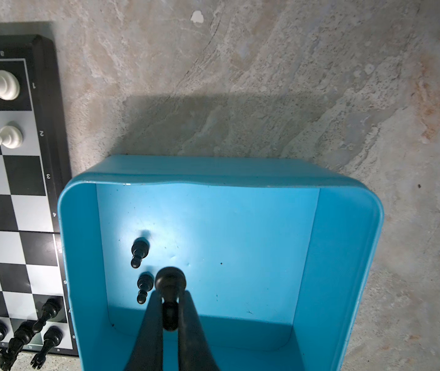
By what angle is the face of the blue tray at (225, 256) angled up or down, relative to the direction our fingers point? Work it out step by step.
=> Normal (right, down, forward): x=0.14, y=0.29, z=-0.95
Fingers: x=-0.22, y=-0.46, z=0.86
Result: 11° up.
